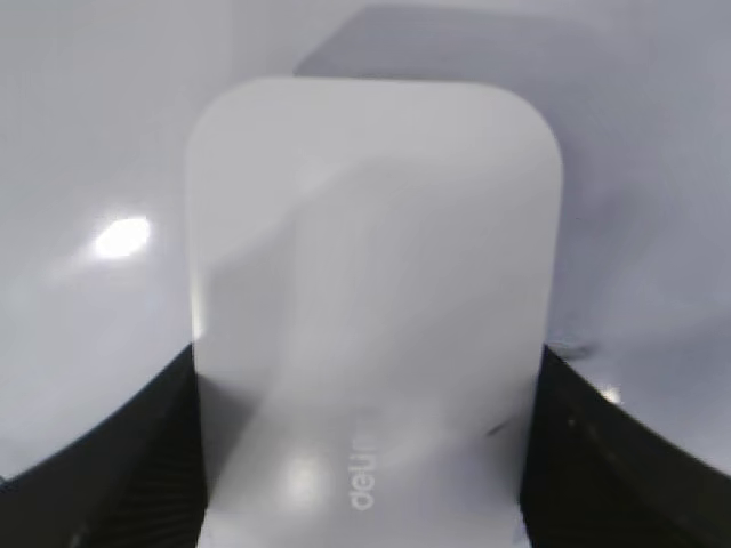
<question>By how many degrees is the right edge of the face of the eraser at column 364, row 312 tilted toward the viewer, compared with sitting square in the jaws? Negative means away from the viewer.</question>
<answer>1</answer>
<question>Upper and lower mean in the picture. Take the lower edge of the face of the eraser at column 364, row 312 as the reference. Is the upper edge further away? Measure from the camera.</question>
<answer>Nope.</answer>
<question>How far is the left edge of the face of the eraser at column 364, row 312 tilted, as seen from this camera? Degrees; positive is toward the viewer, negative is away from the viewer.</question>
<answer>0</answer>
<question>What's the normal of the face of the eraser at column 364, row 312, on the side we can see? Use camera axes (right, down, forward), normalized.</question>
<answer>x=0.00, y=0.25, z=-0.97</answer>
